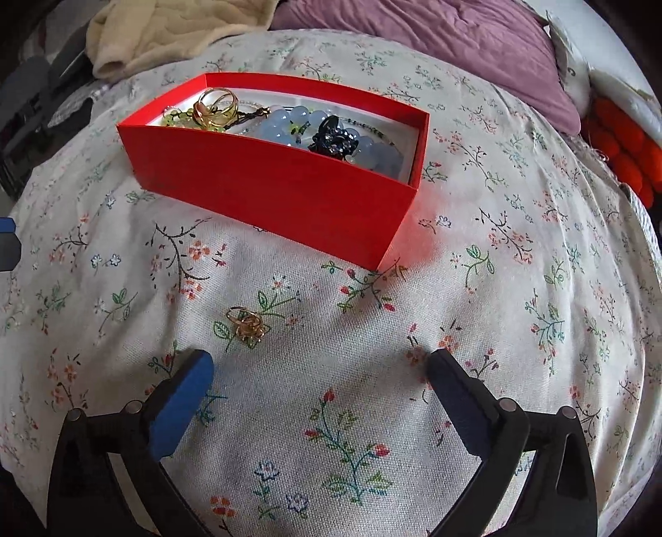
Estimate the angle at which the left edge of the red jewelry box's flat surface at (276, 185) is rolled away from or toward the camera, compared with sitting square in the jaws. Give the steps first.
Normal (right, down, forward): x=-0.35, y=0.75, z=-0.56
Line between the fingertips: x=1.00, y=0.00, z=0.03
Result: Away by 21 degrees.
